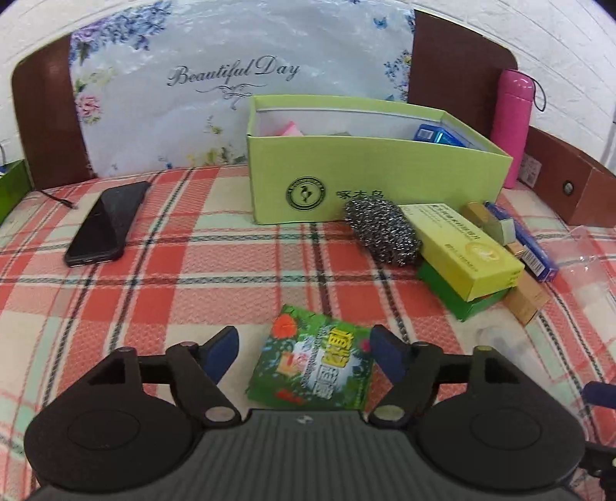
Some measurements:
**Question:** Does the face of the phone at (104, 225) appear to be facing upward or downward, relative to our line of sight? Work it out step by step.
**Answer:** Normal (right, down, forward): [0.06, -0.75, -0.66]
Result: Upward.

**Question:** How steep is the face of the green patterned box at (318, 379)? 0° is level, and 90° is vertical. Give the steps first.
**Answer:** Normal (right, down, forward): [-0.11, -0.40, -0.91]
Up: [0.05, -0.73, -0.68]
Result: 25 degrees.

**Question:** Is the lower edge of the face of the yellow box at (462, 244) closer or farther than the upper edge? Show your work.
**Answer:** Normal (right, down, forward): [0.01, -0.84, -0.54]
Result: Closer.

